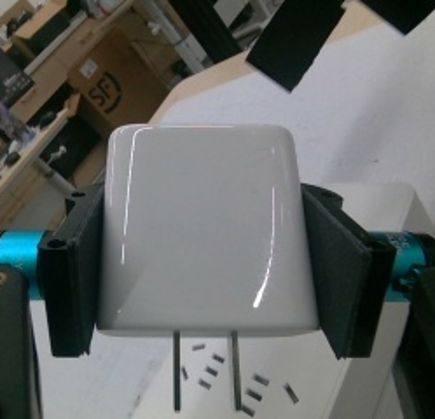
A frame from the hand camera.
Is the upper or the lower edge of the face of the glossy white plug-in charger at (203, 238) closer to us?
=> the lower edge
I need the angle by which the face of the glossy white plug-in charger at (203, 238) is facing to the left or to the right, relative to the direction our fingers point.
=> to the left by 1 degree
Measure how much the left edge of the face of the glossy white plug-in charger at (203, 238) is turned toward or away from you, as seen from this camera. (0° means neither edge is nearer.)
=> toward me by 4 degrees
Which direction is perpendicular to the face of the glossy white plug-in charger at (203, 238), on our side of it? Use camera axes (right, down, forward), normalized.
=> x=0.11, y=-0.33, z=-0.94
